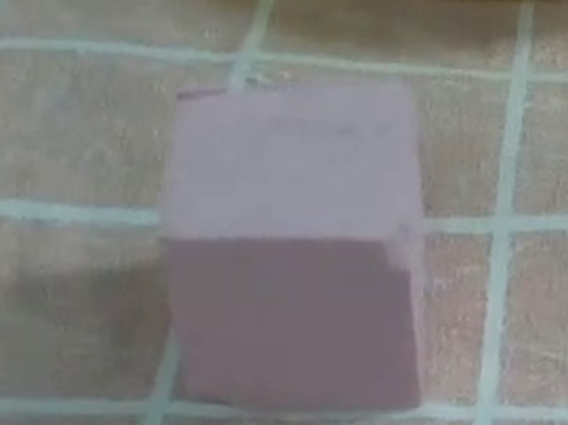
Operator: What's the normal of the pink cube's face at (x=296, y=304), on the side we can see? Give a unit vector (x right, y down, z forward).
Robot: [-0.14, 0.68, -0.72]
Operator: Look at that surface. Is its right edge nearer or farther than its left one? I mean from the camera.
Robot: nearer
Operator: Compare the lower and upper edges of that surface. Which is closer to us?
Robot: upper
